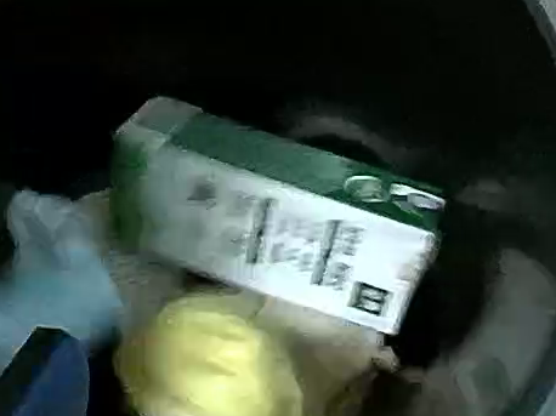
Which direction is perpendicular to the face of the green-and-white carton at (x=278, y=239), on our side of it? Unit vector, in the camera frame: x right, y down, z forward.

[-0.18, 0.22, -0.96]

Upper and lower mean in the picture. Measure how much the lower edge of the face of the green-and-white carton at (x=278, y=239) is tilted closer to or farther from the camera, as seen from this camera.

16 degrees farther

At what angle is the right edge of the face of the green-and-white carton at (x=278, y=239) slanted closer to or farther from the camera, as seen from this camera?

11 degrees closer

